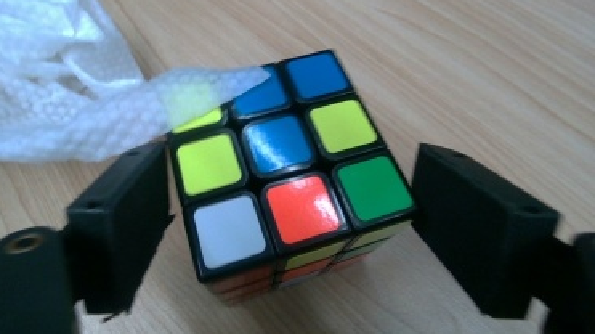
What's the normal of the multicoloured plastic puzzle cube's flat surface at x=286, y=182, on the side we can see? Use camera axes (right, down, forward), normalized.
(0.16, -0.37, -0.92)
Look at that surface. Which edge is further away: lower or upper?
the upper edge
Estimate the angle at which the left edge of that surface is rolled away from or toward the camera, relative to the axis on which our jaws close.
toward the camera by 2 deg
